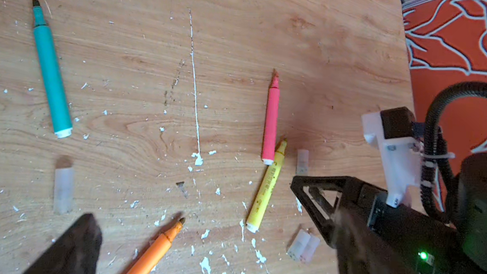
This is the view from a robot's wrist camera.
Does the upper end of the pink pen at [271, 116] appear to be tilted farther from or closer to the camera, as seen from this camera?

farther from the camera

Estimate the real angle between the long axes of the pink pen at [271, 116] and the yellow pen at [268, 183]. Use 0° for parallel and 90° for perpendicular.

23 deg

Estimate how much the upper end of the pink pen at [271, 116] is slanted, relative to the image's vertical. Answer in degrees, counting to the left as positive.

-5

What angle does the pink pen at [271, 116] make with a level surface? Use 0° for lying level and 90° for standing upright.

1 deg

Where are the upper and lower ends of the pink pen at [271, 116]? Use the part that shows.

[276, 70] and [267, 165]

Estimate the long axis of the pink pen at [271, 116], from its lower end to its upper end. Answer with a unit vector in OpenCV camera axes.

[0.14, -0.98, 0.14]

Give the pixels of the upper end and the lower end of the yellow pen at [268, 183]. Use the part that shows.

[285, 139] and [250, 231]

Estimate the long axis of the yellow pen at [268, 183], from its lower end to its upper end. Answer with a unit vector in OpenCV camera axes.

[0.43, -0.83, 0.36]

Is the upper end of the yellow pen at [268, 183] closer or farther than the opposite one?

farther

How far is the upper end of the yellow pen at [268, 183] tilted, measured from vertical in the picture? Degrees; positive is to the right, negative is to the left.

21

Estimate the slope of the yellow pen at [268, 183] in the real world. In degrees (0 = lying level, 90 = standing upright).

1 deg

